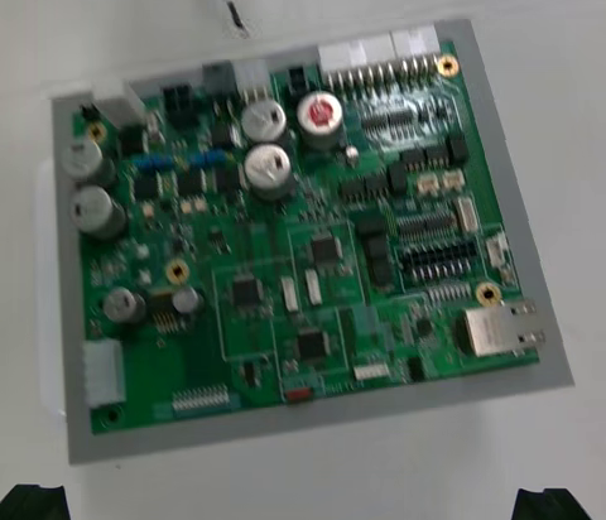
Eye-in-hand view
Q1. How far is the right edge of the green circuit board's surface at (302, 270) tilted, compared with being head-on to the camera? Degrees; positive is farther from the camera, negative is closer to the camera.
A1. -5

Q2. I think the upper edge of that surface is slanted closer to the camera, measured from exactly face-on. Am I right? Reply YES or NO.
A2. NO

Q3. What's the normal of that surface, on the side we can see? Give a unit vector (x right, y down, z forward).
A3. x=-0.08, y=-0.20, z=-0.98

